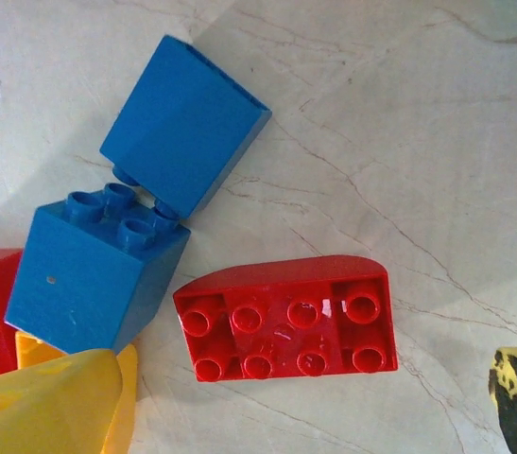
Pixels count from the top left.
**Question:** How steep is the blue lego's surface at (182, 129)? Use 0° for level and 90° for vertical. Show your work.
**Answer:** Normal (right, down, forward): (-0.23, 0.28, -0.93)
Up: (-0.23, 0.28, -0.93)
Result: 0°

